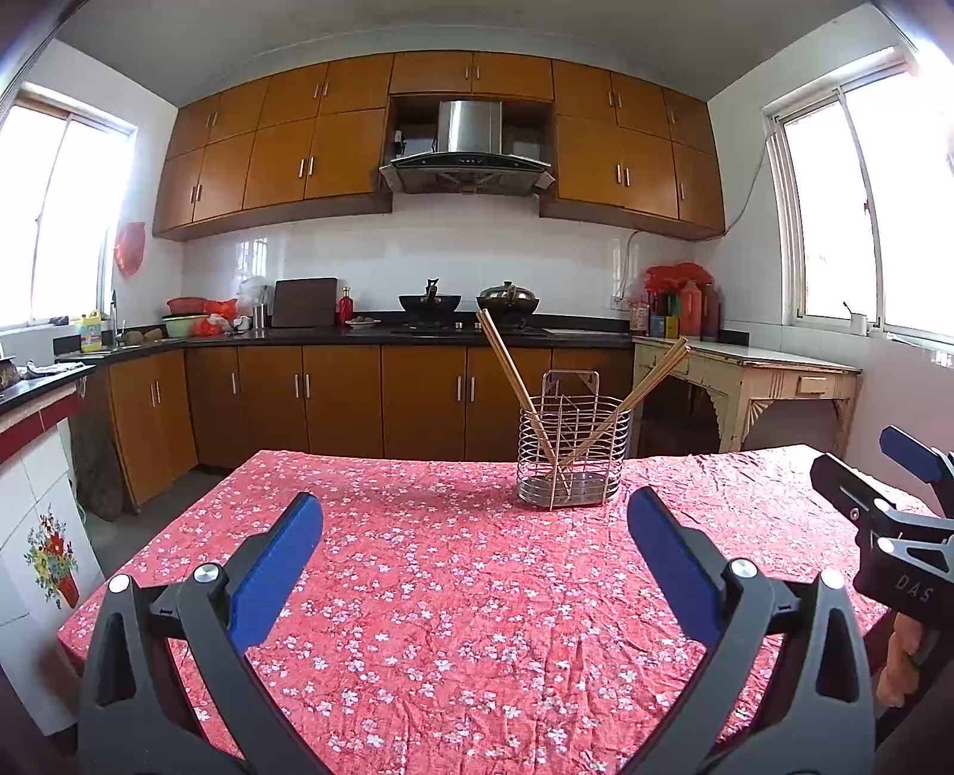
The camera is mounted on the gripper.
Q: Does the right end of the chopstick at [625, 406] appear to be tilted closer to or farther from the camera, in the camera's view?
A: closer to the camera
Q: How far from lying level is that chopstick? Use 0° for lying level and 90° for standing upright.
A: 52°
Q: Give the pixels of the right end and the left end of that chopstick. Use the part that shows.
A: [687, 341] and [559, 468]
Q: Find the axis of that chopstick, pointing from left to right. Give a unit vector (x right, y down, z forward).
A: (0.59, -0.70, -0.41)
